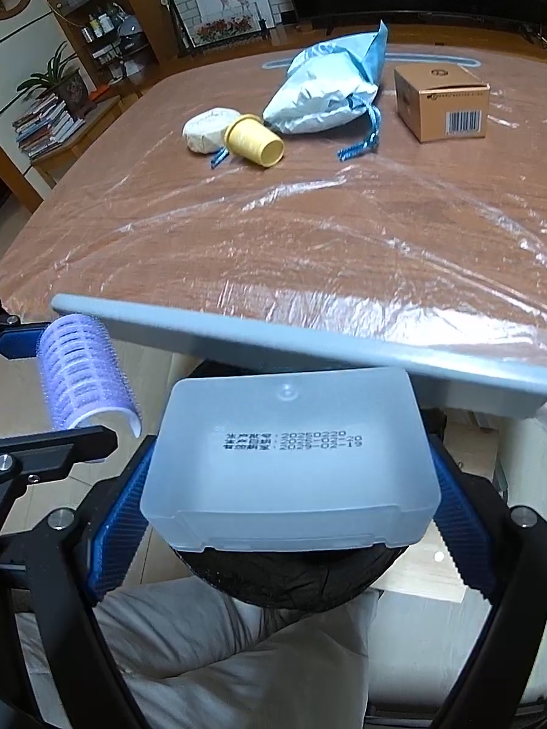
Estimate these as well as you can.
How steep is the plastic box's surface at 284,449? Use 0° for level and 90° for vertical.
20°
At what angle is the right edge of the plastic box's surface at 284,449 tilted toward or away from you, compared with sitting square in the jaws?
toward by 6°
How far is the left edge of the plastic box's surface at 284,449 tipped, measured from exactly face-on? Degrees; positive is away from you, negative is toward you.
8
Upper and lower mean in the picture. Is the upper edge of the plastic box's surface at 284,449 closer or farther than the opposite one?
farther
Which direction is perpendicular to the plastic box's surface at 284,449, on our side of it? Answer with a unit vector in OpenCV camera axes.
[-0.13, -0.69, -0.71]
